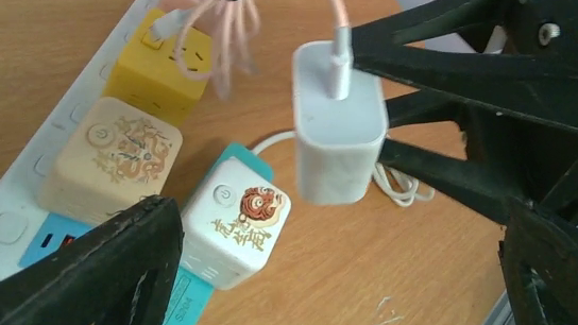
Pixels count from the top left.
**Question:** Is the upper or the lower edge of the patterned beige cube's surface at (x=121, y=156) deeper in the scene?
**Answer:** upper

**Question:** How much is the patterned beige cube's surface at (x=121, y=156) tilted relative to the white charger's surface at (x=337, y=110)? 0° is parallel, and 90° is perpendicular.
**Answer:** 38°

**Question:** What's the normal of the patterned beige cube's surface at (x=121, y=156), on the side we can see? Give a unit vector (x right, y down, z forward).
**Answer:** [0.52, -0.37, -0.77]

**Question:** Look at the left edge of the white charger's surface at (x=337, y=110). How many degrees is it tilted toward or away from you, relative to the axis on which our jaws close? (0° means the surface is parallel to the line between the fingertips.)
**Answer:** 0°

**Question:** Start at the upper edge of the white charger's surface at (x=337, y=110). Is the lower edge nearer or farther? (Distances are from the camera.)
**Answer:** nearer

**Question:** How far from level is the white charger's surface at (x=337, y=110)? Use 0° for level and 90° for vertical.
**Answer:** 37°

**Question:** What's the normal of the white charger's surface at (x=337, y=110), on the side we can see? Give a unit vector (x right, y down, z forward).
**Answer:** [-0.10, -0.36, -0.93]

